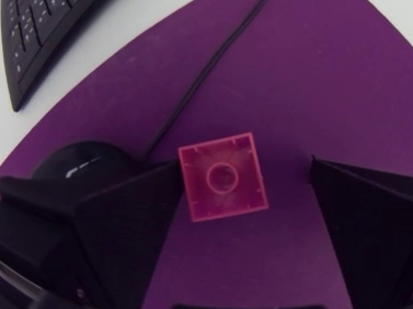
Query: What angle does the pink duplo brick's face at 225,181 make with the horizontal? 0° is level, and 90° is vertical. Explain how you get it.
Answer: Normal (right, down, forward): (-0.16, -0.09, -0.98)
Up: (-0.23, -0.11, -0.97)
Result: 4°
